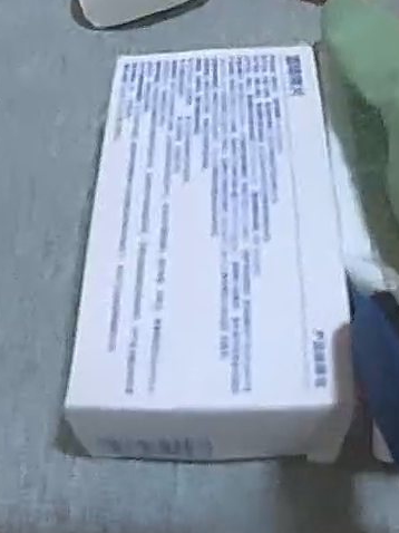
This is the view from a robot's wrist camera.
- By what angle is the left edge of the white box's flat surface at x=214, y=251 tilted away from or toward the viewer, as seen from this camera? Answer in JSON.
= {"direction": "away", "degrees": 4}
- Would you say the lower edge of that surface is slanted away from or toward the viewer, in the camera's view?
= toward
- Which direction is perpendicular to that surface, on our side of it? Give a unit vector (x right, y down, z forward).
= (-0.08, -0.53, -0.84)
